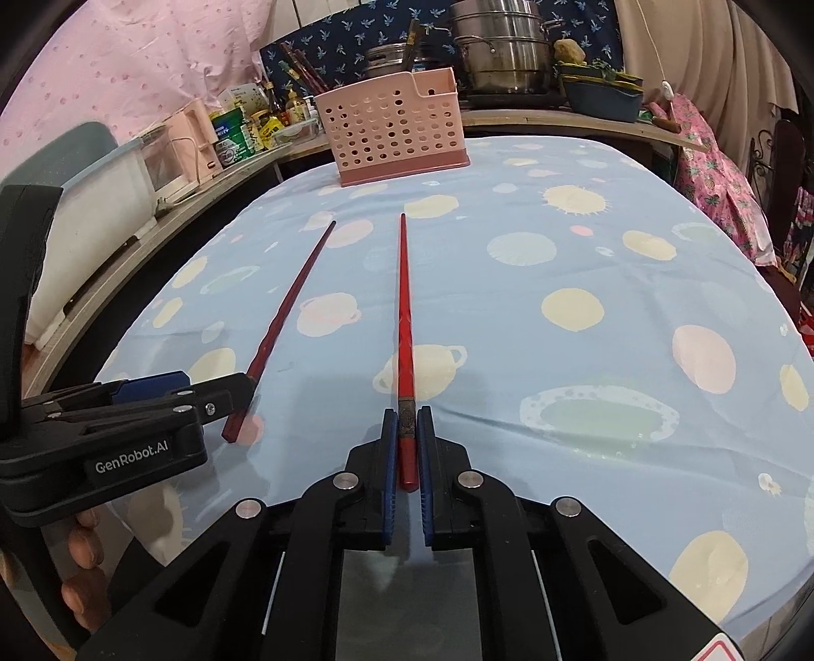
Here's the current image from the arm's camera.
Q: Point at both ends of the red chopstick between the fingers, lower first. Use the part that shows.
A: (x=408, y=491) and (x=402, y=213)
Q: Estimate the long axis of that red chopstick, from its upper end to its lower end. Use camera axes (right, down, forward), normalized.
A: (0.02, 0.67, -0.74)
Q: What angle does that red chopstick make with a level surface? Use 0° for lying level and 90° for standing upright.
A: 2 degrees.
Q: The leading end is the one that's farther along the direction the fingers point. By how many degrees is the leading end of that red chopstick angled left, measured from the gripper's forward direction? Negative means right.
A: 2
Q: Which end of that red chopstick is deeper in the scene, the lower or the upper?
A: Upper.
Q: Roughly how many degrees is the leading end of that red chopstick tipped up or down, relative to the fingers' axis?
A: 29 degrees up.
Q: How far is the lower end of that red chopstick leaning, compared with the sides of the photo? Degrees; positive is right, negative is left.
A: 1
